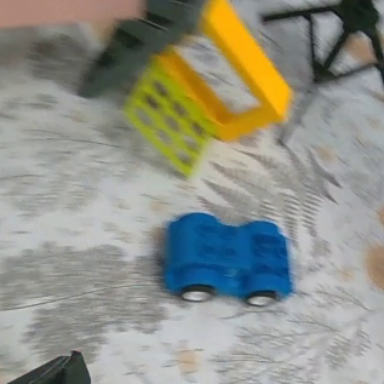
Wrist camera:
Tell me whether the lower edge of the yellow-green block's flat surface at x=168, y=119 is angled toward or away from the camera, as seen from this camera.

Toward

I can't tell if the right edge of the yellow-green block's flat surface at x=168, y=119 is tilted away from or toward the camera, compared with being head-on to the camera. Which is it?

Away

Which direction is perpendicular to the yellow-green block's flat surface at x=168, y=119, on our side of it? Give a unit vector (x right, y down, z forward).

(0.65, -0.10, -0.75)

